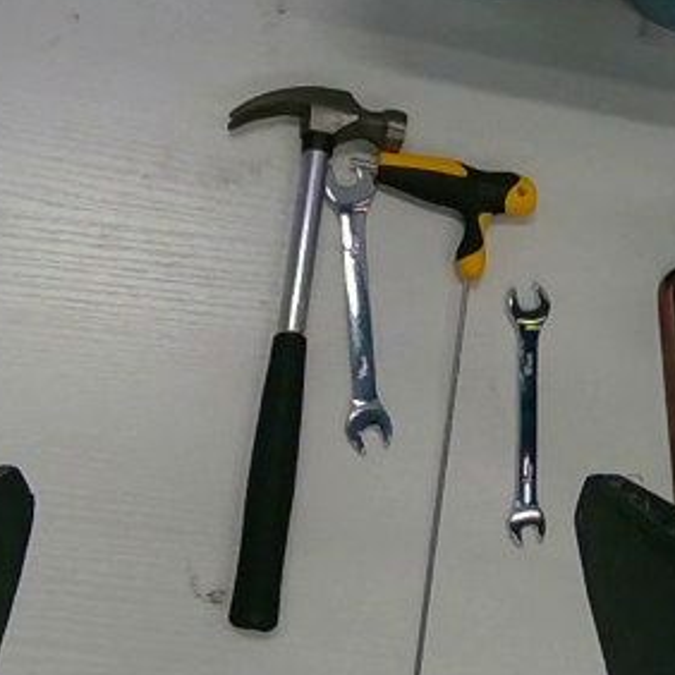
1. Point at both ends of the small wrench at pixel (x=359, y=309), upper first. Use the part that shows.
(x=347, y=161) and (x=370, y=453)
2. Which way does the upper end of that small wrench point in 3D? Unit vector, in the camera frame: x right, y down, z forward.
(-0.07, -0.98, 0.21)
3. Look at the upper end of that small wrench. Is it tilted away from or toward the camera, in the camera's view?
Away.
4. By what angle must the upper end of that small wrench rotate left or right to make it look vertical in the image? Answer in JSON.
{"turn": "right", "degrees": 4}
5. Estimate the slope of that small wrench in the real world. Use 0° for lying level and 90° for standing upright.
1°.
